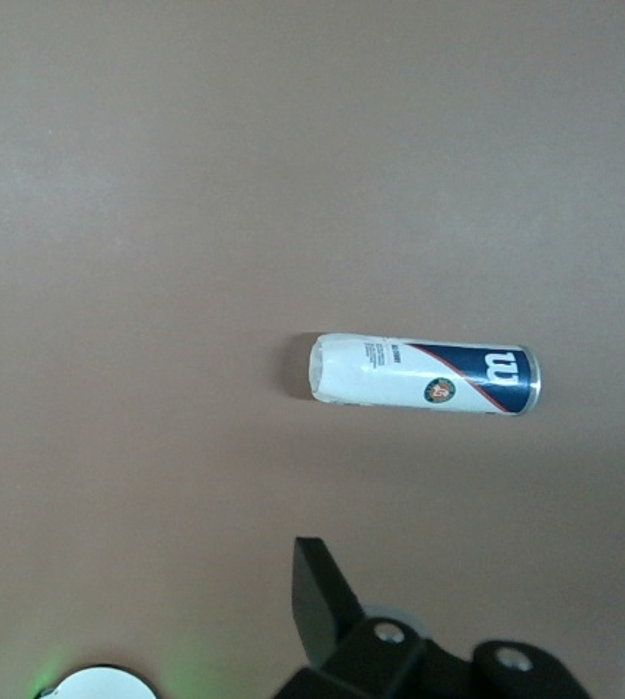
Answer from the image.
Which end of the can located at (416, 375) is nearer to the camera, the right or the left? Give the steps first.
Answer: Ends: right (540, 384); left (309, 366)
Axis, left to right (right, down, forward): (0.98, 0.08, 0.20)
Result: left
